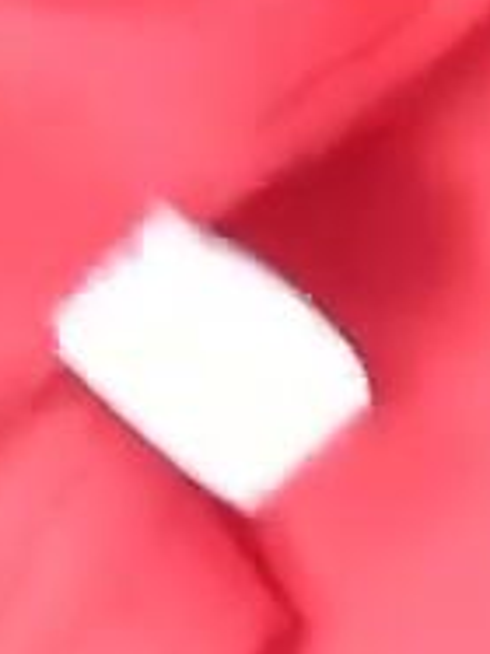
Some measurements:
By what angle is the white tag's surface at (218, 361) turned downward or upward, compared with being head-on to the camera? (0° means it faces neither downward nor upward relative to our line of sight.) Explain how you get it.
Normal (right, down, forward): x=-0.32, y=0.37, z=-0.87
Result: down by 24 deg
